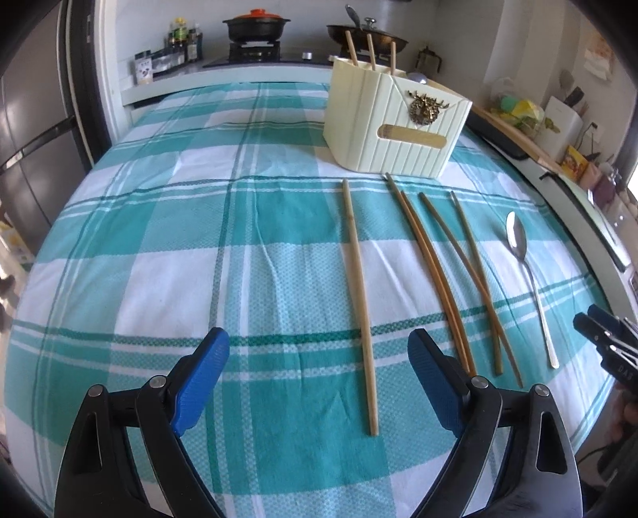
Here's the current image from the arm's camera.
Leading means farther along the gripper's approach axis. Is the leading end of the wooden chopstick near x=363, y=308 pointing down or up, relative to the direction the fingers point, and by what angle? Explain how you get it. Ends: upper x=343, y=179; lower x=374, y=436
Axis, lower to upper (right, down, forward): (-0.02, -0.78, 0.62)
Fingers: (-0.02, -0.25, 0.97)
Result: 37° up
